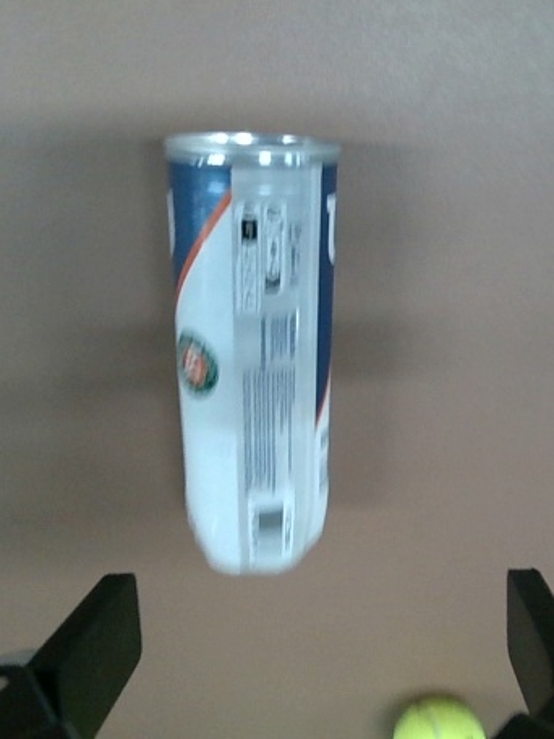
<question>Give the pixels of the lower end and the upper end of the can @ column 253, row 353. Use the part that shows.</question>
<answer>column 259, row 574 and column 248, row 132</answer>
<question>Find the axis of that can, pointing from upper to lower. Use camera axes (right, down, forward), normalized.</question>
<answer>x=0.01, y=0.92, z=0.39</answer>
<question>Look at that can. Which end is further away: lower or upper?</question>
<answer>lower</answer>
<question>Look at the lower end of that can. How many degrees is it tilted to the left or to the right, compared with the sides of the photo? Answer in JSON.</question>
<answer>{"direction": "right", "degrees": 1}</answer>
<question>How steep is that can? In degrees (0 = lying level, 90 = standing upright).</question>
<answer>1°</answer>
